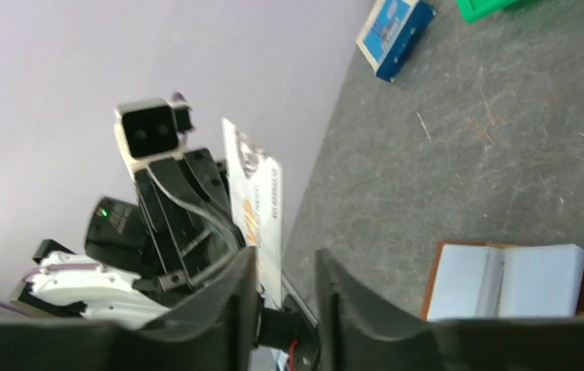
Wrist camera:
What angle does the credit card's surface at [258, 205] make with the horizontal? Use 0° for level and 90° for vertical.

36 degrees

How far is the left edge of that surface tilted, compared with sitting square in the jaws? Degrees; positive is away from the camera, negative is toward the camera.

60

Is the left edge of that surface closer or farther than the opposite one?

farther

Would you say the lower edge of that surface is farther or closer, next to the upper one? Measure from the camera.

farther

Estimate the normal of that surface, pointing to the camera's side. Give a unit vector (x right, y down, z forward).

(-0.85, 0.26, -0.45)

